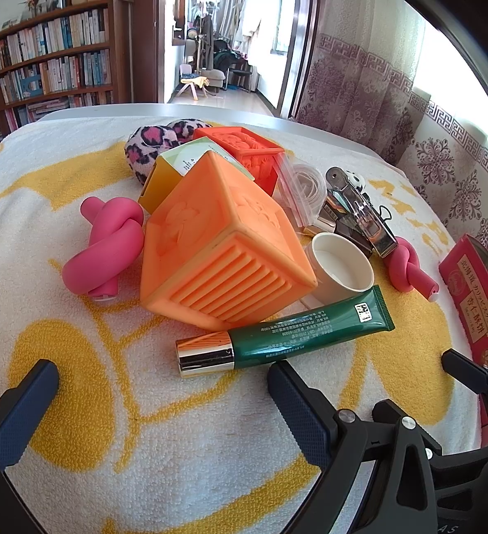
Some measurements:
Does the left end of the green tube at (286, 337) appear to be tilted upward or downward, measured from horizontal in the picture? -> Down
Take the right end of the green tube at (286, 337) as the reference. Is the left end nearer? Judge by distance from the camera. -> Yes
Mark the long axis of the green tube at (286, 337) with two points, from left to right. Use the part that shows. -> (177, 360) and (390, 305)
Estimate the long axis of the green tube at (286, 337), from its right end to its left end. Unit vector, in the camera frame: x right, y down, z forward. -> [-0.94, 0.15, -0.30]
